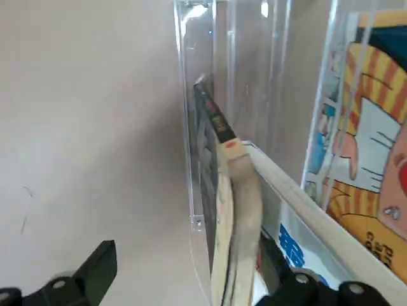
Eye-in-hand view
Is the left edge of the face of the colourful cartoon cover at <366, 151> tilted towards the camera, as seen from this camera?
No
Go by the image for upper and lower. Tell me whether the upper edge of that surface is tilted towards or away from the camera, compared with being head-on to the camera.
Towards
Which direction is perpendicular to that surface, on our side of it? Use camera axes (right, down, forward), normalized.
x=-0.98, y=0.11, z=-0.17
